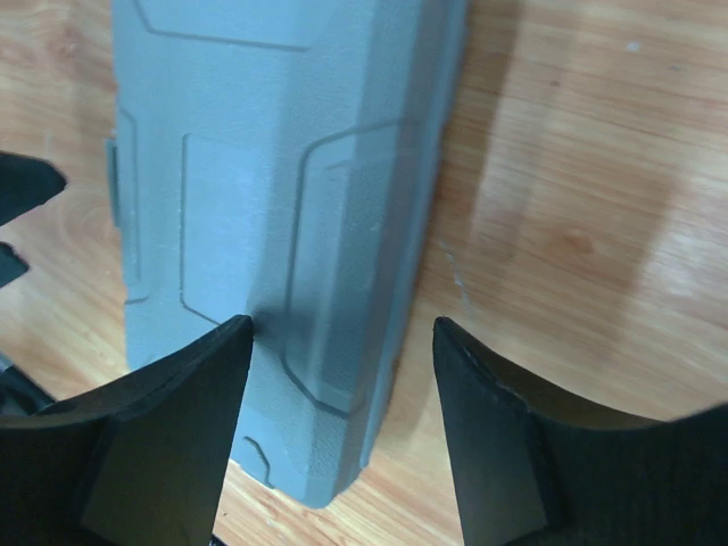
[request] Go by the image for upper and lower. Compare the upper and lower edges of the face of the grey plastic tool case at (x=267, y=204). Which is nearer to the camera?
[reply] upper
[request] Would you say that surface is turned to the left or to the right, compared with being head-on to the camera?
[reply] left
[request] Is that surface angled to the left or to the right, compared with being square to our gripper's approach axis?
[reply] left
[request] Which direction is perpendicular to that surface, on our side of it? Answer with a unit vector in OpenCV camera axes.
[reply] [-0.45, 0.24, -0.86]
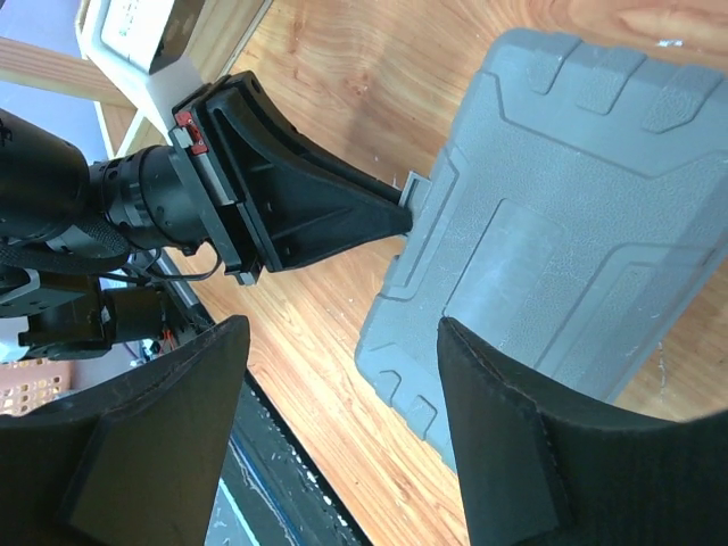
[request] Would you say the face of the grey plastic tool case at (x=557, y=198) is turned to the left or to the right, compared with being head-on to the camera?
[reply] left
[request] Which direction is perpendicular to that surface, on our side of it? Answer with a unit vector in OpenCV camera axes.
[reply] [-0.67, 0.08, -0.74]
